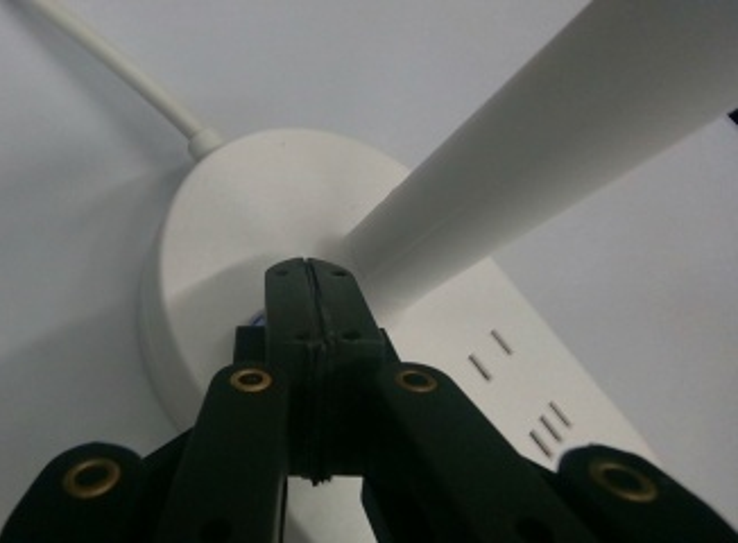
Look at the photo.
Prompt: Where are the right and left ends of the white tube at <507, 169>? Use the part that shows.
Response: <737, 2> and <354, 281>

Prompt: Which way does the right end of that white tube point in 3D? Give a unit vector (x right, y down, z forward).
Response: (0.53, -0.40, -0.75)

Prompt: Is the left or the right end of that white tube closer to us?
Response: Right

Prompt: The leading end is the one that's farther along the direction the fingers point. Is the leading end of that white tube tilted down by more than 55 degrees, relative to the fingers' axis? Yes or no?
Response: No

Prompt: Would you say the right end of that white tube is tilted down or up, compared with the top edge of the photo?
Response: Up

